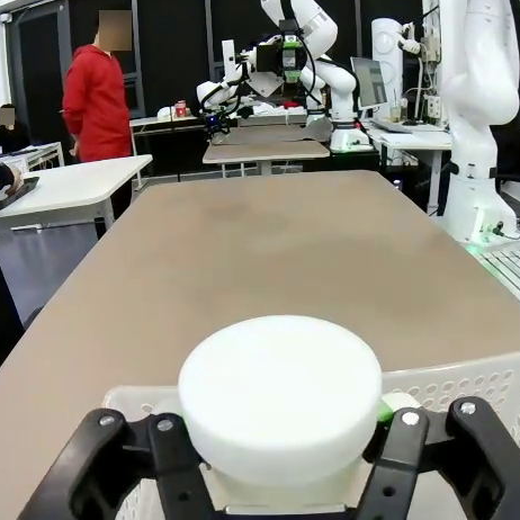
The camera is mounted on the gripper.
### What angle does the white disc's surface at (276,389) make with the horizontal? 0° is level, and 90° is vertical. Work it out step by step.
Normal (right, down, forward): (-0.07, -0.89, -0.45)
Up: (-0.06, -0.91, -0.41)
Result: 2 degrees

